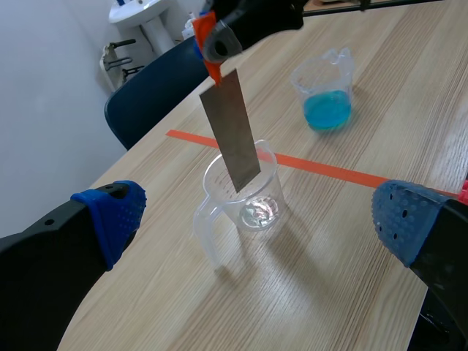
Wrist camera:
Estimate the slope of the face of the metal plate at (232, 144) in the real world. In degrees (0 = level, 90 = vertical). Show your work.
Normal (right, down, forward): (0.67, 0.50, -0.55)
Up: (-0.35, -0.67, -0.65)
Result: 78°

